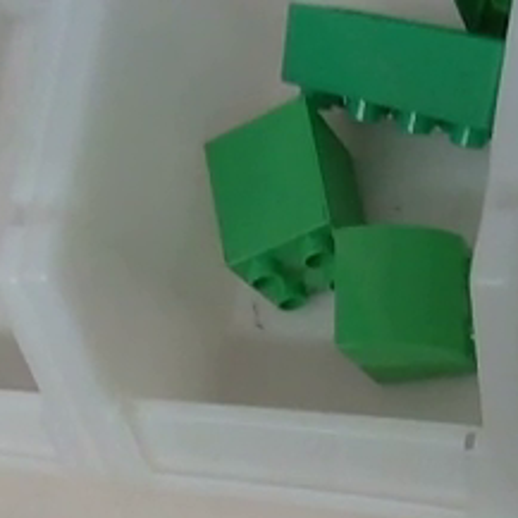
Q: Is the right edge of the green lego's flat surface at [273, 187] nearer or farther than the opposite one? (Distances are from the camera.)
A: Nearer
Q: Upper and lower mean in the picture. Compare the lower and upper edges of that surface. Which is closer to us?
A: Lower
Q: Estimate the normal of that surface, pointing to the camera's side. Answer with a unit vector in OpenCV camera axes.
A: [-0.48, -0.35, -0.80]
